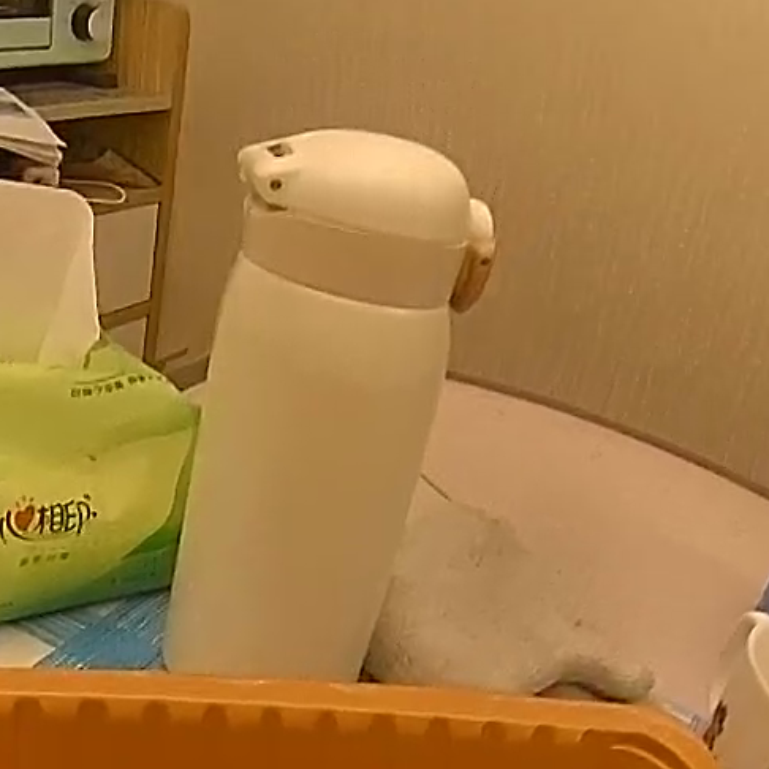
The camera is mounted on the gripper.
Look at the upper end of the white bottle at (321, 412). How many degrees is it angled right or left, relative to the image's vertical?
right by 12°
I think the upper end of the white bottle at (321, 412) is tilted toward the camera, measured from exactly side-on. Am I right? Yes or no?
yes
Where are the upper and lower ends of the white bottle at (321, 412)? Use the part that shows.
(376, 133) and (255, 694)
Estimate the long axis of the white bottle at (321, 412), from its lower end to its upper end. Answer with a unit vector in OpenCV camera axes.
x=0.24, y=-0.91, z=-0.33
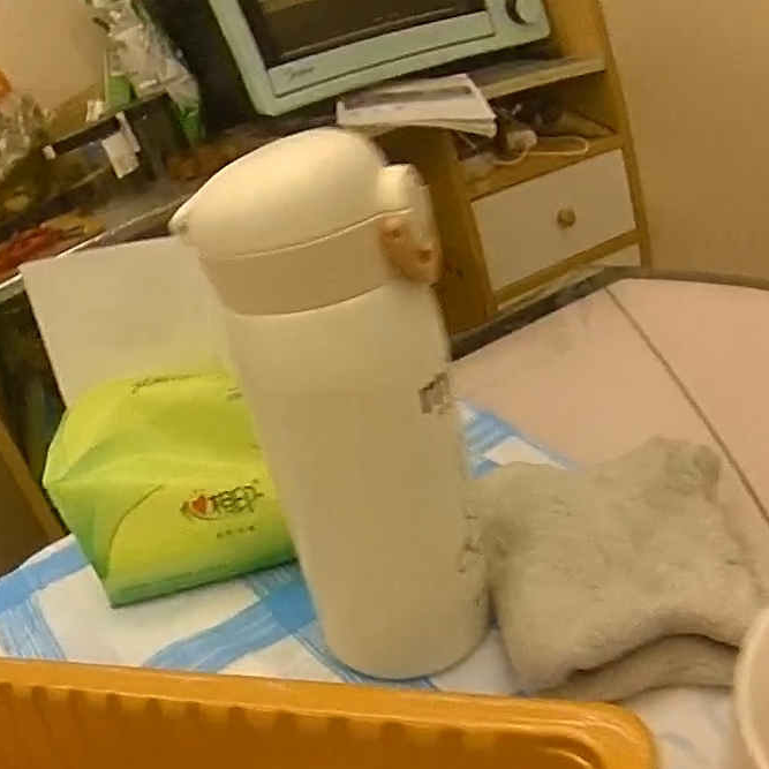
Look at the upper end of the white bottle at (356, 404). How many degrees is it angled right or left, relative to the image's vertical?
left by 16°
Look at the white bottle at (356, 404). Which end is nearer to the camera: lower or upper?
upper
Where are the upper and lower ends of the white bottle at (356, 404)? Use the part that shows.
(268, 142) and (422, 675)
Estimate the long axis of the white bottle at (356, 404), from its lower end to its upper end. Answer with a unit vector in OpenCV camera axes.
x=-0.21, y=-0.86, z=-0.46
